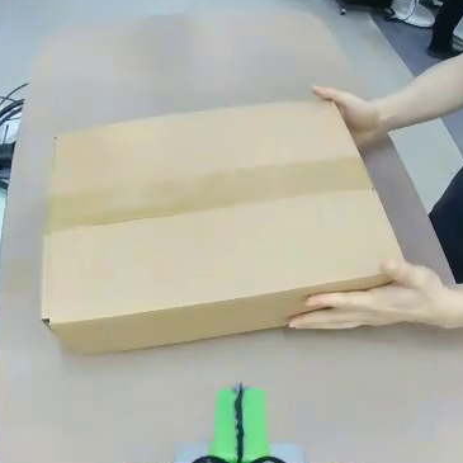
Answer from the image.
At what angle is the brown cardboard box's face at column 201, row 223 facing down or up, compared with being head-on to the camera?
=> 36 degrees up
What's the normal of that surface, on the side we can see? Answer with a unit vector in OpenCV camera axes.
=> [0.07, -0.57, -0.82]
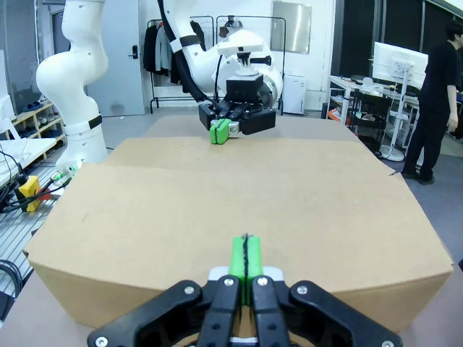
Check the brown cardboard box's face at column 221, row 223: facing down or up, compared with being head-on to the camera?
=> up
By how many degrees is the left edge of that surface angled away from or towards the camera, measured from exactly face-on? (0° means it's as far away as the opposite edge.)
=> 2 degrees away
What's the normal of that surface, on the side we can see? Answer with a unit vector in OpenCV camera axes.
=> [0.01, -0.85, -0.52]
